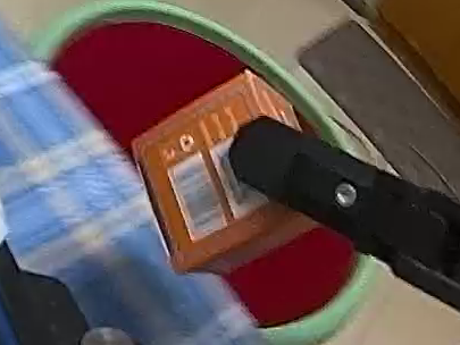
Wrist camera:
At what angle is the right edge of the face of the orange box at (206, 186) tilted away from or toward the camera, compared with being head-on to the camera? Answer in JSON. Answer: {"direction": "toward", "degrees": 16}
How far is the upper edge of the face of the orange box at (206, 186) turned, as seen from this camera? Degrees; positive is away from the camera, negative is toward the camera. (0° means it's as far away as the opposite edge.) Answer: 7
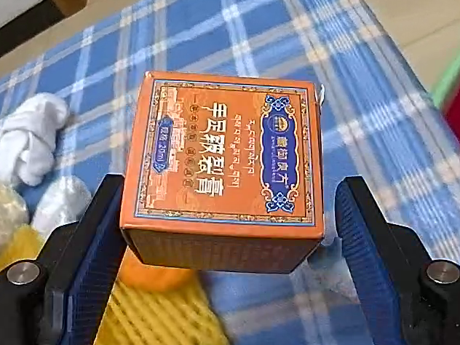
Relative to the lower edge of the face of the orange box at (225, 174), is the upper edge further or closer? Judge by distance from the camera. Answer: further
